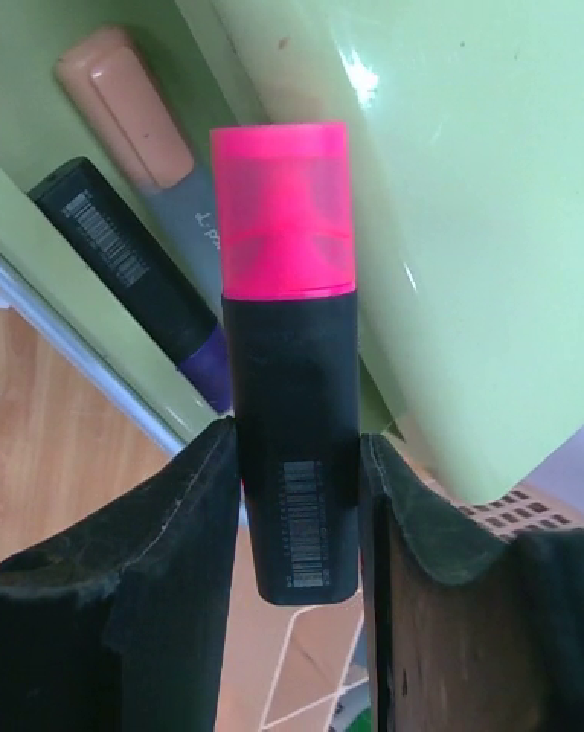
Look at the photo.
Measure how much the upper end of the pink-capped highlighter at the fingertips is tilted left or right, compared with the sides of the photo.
4 degrees left.
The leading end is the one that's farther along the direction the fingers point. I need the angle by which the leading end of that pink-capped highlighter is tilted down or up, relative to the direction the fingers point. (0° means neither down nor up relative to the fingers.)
59 degrees up.
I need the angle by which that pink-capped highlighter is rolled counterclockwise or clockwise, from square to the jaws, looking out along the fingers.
2 degrees counterclockwise.
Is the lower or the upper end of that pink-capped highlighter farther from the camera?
The lower end.
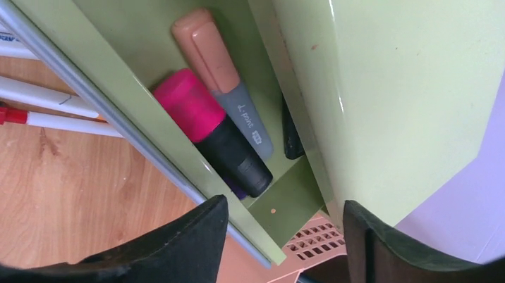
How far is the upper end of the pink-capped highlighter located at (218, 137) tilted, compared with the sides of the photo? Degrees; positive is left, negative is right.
39
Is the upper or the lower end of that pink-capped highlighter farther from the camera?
The lower end.
